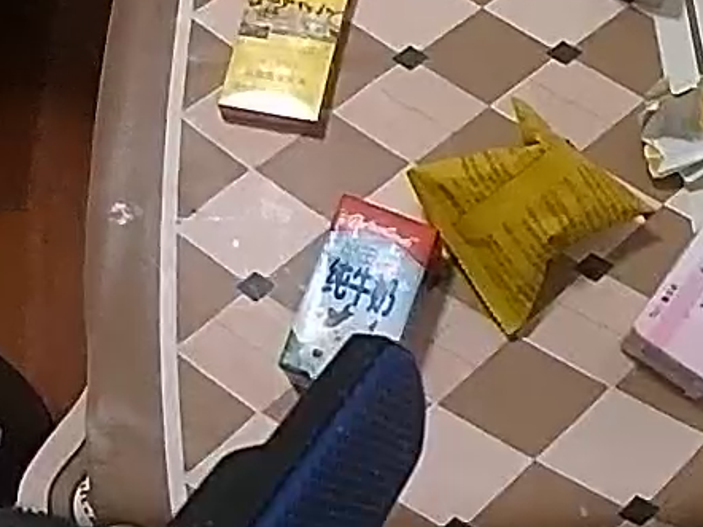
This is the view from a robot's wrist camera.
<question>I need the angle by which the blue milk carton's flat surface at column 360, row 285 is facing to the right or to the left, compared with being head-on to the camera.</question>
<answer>left by 5°</answer>
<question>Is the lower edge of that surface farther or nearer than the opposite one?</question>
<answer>nearer</answer>
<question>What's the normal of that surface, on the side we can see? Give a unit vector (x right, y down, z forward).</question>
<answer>x=-0.09, y=-0.34, z=-0.94</answer>
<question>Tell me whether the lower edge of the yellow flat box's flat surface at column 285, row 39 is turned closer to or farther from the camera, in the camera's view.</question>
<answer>closer</answer>
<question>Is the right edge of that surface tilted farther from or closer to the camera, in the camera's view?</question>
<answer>closer</answer>
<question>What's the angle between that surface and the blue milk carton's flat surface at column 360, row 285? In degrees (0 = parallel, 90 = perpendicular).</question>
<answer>2°</answer>
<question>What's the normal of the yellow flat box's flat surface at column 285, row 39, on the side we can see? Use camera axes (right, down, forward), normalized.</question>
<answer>x=-0.11, y=-0.31, z=-0.95</answer>
